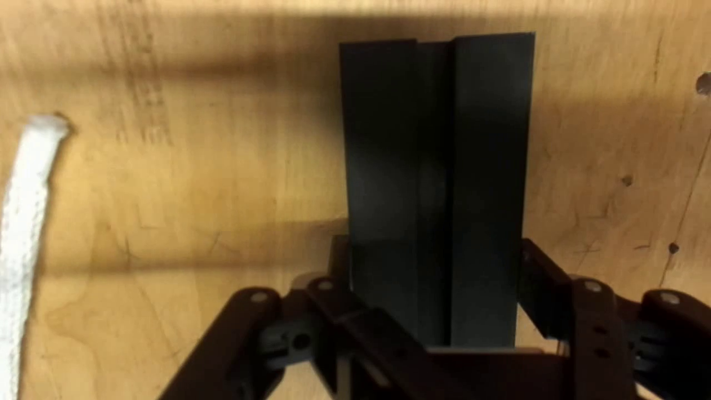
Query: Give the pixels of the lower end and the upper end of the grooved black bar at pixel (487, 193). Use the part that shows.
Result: (481, 349) and (493, 34)
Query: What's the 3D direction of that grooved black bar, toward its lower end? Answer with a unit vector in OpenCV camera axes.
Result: (0.06, 0.95, 0.30)
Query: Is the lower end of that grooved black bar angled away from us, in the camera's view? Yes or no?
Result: yes
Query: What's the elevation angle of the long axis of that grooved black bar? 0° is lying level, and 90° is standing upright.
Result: 3 degrees
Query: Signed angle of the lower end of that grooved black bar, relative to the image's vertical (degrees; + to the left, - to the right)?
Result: 2
